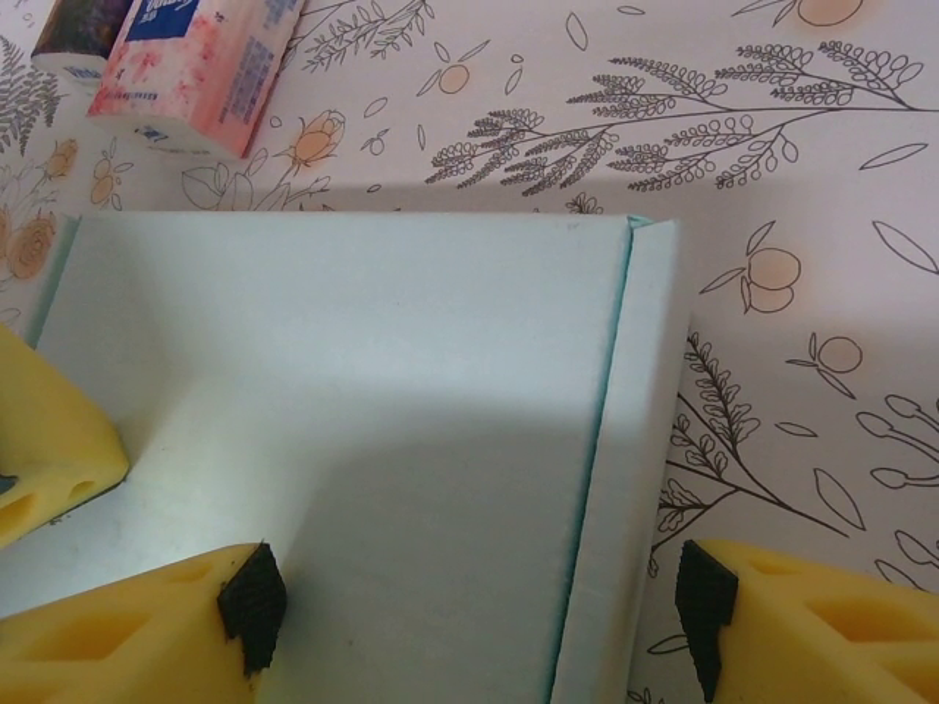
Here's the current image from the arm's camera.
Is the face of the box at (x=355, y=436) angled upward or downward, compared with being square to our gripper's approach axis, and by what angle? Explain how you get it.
Normal (right, down, forward): [-0.40, -0.22, -0.89]
Fingers: [0.00, -0.42, 0.91]
Result: 39° up
